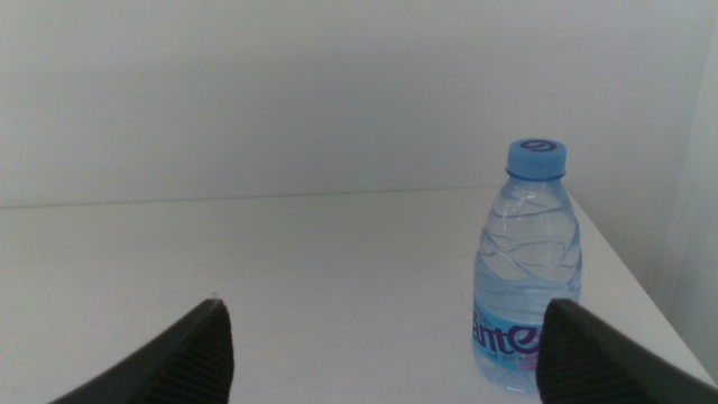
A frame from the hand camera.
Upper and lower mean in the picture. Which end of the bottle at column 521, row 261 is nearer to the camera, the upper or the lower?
upper
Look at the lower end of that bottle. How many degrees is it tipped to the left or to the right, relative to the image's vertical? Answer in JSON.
{"direction": "left", "degrees": 12}
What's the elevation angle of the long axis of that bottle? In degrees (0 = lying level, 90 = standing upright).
82°
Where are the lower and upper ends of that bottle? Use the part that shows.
column 496, row 386 and column 547, row 139
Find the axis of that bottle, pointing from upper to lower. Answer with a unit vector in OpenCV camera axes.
(-0.08, 0.94, 0.33)
